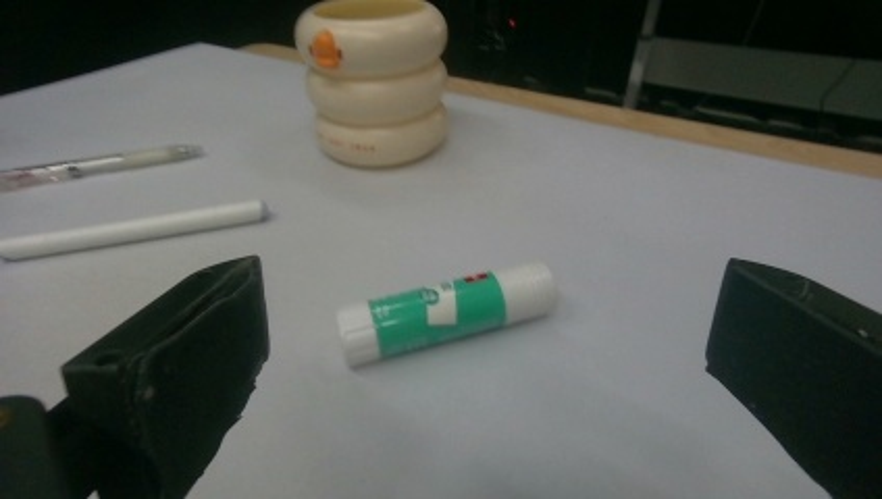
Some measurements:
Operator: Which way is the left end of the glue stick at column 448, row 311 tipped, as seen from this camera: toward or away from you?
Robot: toward
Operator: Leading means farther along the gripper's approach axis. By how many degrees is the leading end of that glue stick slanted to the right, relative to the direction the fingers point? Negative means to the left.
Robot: 73
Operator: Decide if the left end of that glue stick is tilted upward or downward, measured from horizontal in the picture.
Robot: down
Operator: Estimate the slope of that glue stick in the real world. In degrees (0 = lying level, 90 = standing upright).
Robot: 0°
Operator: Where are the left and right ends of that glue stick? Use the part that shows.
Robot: column 341, row 338 and column 554, row 284
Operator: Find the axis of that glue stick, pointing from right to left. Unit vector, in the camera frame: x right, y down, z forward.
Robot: (-0.95, 0.21, -0.24)
